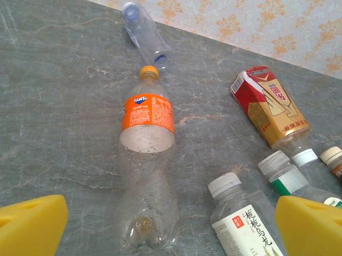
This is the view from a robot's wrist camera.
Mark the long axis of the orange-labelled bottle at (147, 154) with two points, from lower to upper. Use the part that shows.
(150, 251) and (145, 66)
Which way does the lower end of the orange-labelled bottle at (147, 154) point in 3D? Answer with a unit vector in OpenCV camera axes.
[0.08, 0.86, -0.51]
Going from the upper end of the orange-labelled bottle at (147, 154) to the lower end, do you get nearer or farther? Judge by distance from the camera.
nearer
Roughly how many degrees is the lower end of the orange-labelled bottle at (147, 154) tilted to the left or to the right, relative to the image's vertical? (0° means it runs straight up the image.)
to the right by 2°
